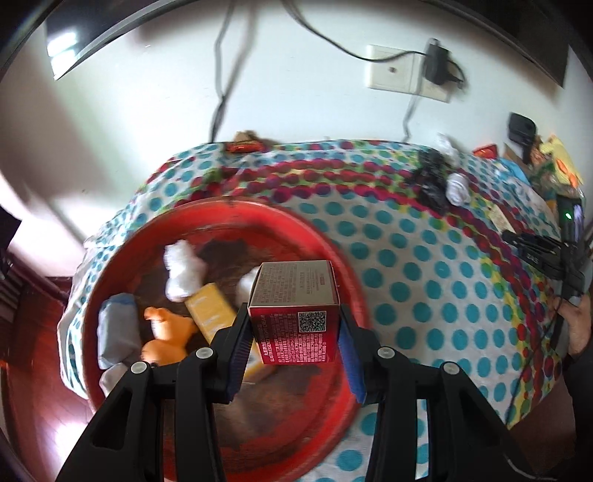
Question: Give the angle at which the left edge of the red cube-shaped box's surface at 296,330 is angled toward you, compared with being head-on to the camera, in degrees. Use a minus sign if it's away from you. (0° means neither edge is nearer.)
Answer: -1

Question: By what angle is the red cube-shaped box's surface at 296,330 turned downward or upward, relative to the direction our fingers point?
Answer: 8 degrees down

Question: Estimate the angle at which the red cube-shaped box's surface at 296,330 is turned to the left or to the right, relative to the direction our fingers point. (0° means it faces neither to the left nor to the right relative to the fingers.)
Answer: 2 degrees left

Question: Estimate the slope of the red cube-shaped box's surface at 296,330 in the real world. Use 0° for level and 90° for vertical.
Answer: 57 degrees

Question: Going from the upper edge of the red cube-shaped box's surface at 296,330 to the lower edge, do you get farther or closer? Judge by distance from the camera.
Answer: farther

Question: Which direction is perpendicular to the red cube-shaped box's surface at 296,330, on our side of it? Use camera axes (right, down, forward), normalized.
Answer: x=-0.01, y=0.35, z=-0.94

